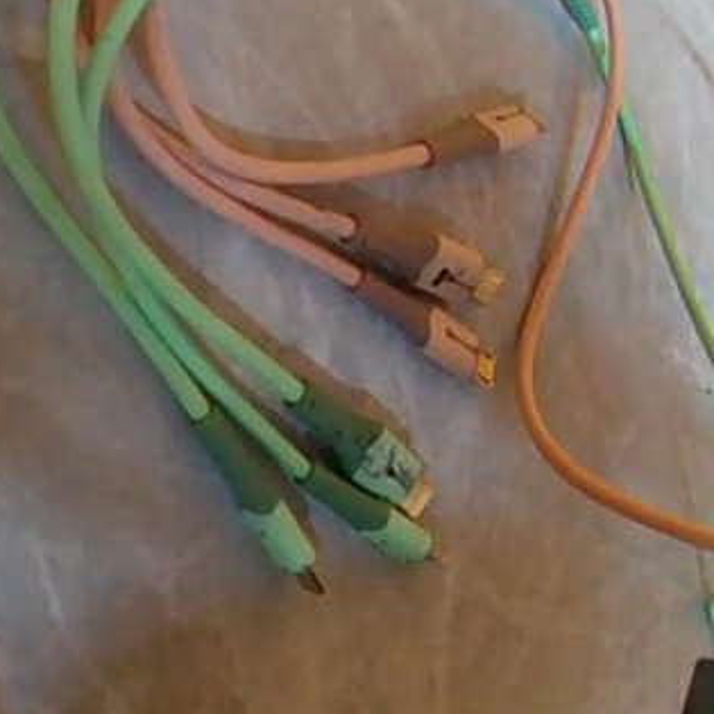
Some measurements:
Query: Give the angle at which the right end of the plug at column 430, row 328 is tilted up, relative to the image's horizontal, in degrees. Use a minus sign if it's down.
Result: -37
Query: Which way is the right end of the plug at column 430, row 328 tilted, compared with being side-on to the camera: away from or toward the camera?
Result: Away
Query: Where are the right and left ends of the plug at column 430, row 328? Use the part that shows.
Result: column 496, row 380 and column 362, row 278
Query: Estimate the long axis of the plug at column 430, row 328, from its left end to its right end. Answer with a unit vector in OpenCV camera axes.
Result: (0.72, 0.44, 0.53)
